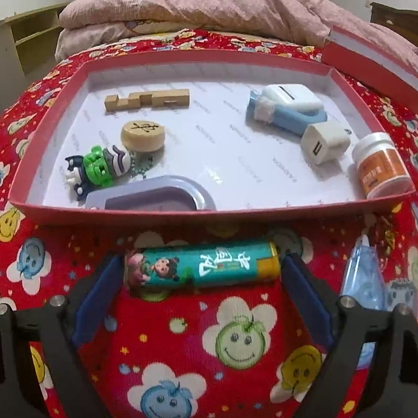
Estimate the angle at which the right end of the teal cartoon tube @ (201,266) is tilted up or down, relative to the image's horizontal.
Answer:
4° up
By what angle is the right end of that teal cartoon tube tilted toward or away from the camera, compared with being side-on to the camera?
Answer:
3° away
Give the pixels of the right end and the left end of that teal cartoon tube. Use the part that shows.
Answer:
(278,258) and (124,269)
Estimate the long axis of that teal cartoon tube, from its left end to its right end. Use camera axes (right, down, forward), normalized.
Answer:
(0.99, -0.06, 0.09)
